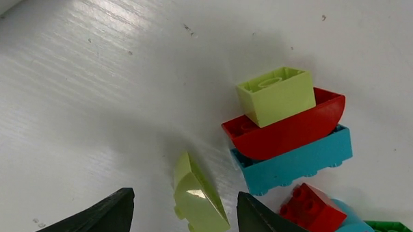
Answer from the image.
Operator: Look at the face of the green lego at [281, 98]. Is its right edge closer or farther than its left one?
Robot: Farther
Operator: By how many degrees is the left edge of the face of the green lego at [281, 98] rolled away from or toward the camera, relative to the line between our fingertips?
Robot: Toward by 7 degrees
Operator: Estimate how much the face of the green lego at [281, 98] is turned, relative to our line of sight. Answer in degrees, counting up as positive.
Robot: -11
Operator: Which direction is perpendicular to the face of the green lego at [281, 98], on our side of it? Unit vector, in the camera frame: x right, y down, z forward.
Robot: (0.15, 0.22, -0.96)
